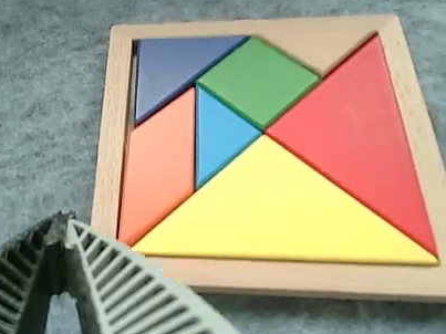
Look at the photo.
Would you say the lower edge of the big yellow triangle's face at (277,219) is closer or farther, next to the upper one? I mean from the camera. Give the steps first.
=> Normal (right, down, forward): (0.05, -0.51, -0.86)
Result: closer
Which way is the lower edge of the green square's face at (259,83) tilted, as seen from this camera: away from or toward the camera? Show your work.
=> Normal (right, down, forward): (0.05, -0.54, -0.84)
Result: toward the camera
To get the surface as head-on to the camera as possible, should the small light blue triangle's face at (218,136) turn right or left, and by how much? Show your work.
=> Normal (right, down, forward): (0.04, -0.51, -0.86)
Result: turn it 2° left
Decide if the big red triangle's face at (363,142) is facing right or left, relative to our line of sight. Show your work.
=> Normal (right, down, forward): (0.08, -0.51, -0.86)
Result: right
